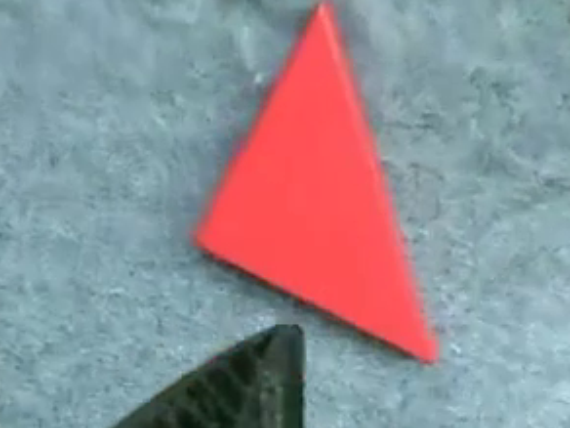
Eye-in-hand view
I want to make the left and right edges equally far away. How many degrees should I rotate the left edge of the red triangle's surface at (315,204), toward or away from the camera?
turn it toward the camera by 6°
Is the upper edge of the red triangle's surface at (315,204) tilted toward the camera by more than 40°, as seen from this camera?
no
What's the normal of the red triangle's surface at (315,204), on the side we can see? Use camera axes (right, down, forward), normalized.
x=-0.13, y=0.31, z=-0.94
